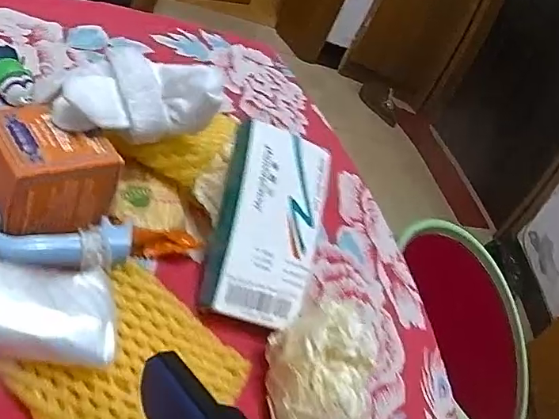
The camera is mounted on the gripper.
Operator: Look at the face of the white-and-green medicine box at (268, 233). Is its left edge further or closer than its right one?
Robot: Closer.
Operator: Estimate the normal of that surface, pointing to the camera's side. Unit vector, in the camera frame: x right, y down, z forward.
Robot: (0.55, -0.06, -0.83)
